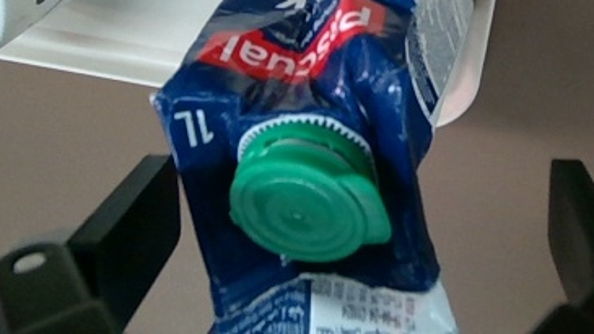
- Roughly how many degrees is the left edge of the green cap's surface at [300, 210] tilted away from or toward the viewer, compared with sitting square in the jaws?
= away by 11°
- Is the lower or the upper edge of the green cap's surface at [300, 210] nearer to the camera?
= upper
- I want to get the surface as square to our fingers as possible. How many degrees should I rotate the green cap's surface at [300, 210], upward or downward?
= turn it up by 15°
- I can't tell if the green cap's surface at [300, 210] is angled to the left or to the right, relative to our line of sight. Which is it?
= left
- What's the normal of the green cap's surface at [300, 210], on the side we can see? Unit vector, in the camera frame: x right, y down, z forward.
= x=-0.32, y=0.64, z=-0.70
